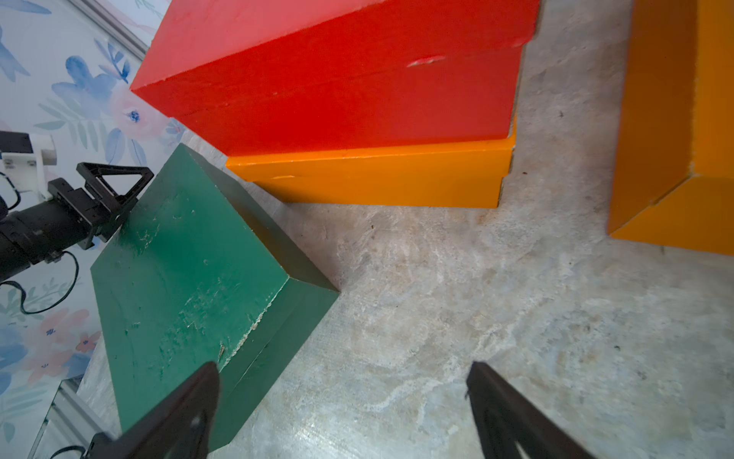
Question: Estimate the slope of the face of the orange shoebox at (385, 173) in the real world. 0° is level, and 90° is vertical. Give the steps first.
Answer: Normal (right, down, forward): (-0.19, 0.94, -0.27)
Up: (-0.37, -0.33, -0.87)
Result: 90°.

